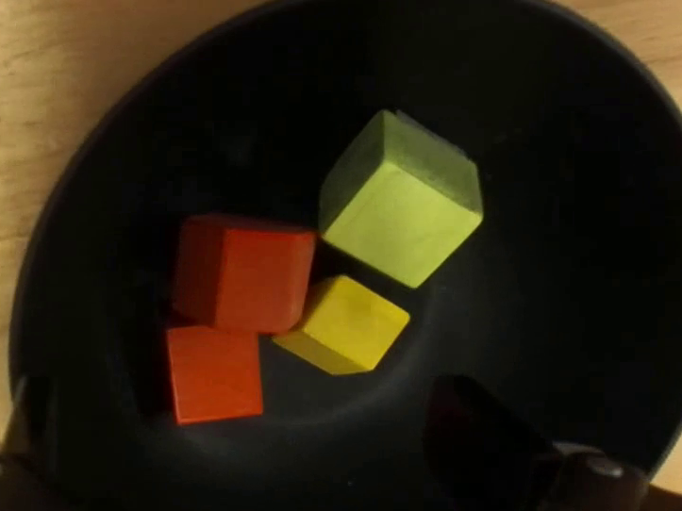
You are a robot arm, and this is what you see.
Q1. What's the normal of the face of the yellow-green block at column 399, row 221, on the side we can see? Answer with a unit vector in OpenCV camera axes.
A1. (0.08, 0.44, -0.89)

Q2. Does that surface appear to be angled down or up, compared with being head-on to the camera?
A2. Down

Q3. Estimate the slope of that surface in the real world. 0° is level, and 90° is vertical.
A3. 20 degrees

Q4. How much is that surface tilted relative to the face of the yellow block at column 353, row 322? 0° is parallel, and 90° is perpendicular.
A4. 28 degrees

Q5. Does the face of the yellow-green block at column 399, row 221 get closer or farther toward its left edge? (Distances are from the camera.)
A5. Closer

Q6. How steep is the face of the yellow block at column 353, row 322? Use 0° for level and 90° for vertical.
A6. 8 degrees

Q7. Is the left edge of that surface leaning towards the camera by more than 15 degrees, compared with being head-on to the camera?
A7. Yep

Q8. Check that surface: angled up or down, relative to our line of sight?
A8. Down

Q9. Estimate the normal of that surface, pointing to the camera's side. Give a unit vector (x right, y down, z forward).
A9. (0.41, 0.09, -0.91)

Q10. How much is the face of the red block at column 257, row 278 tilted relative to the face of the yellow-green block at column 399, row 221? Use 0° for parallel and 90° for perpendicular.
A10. 19 degrees

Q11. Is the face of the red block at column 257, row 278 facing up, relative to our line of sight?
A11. Nope

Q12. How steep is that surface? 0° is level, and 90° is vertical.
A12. 5 degrees

